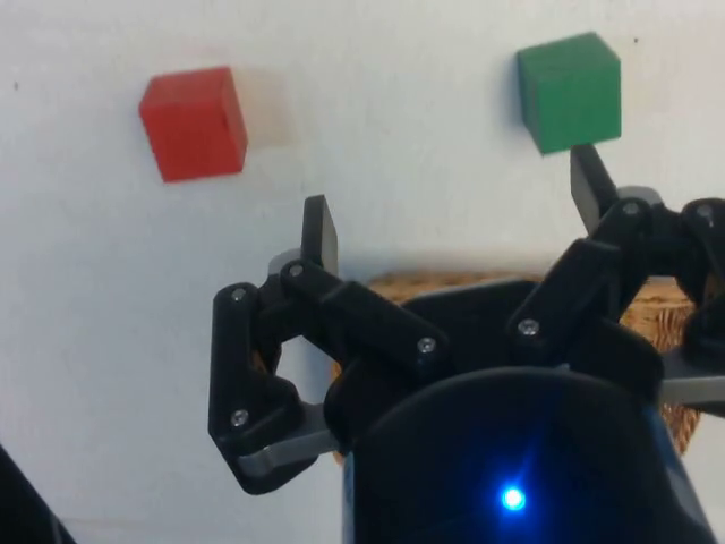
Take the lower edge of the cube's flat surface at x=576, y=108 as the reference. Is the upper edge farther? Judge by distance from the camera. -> No
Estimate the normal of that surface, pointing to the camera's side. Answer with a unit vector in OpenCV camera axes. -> (0.04, 0.58, -0.81)
